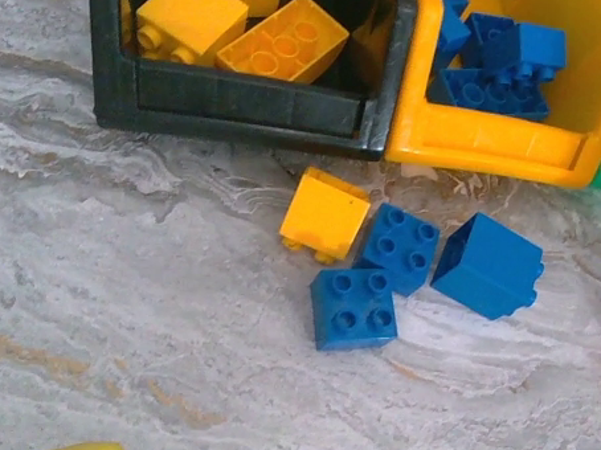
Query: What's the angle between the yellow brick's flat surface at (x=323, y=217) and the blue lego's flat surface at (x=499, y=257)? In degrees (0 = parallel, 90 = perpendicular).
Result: 42°
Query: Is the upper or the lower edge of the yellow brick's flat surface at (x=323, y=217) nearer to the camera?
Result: upper
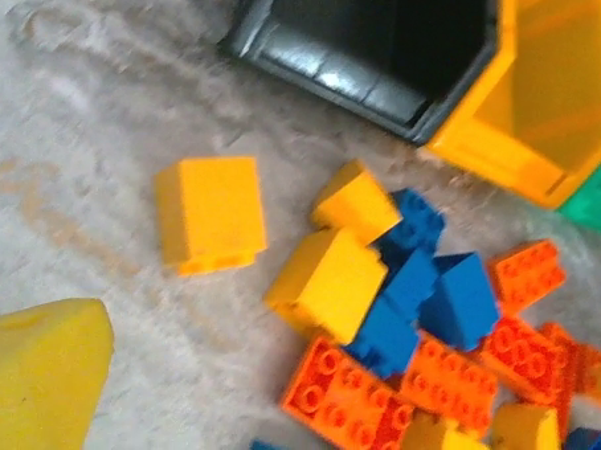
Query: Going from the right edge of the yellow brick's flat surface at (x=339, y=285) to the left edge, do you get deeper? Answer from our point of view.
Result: no
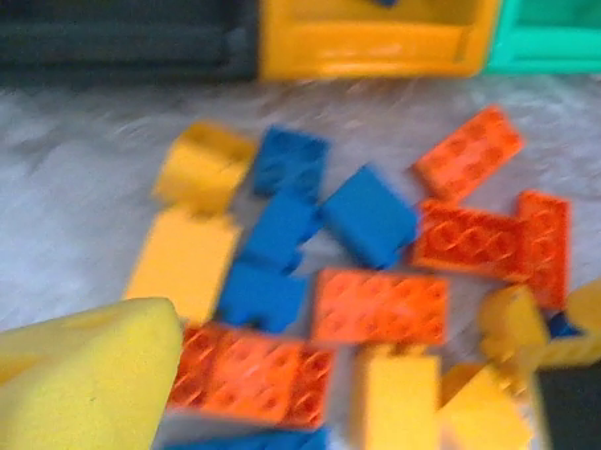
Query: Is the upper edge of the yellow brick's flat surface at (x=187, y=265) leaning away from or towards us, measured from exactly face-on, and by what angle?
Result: 6° away
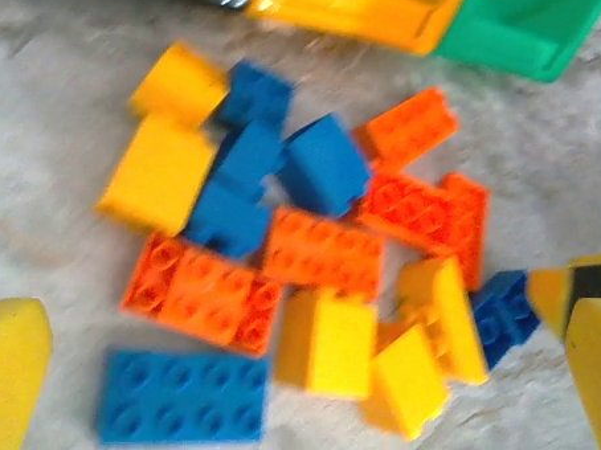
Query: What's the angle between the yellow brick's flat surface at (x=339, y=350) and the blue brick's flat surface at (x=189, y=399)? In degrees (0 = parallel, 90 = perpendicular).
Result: 1°
